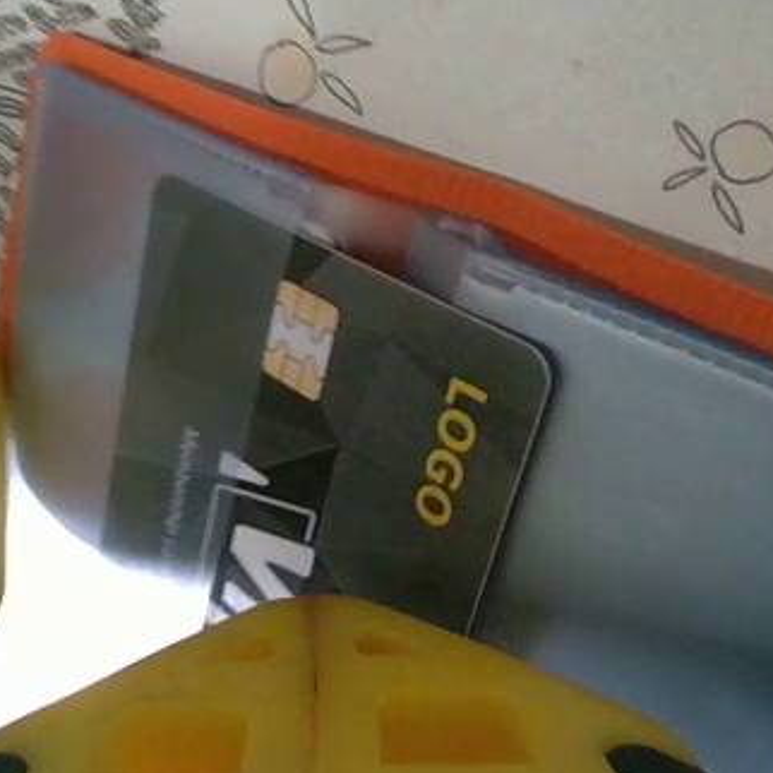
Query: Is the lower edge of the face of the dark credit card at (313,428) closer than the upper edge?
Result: No
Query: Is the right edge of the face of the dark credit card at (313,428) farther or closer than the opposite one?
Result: Closer
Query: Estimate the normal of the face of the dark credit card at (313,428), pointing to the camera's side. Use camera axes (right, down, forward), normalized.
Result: [-0.55, 0.22, -0.81]
